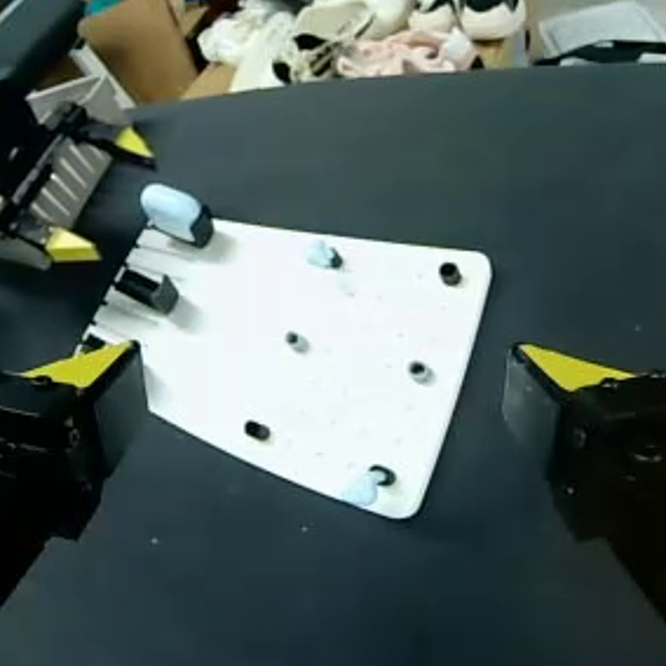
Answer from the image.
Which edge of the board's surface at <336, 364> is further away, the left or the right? Left
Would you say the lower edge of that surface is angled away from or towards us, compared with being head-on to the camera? Towards
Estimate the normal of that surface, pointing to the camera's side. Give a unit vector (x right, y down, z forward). [-0.38, -0.38, -0.84]
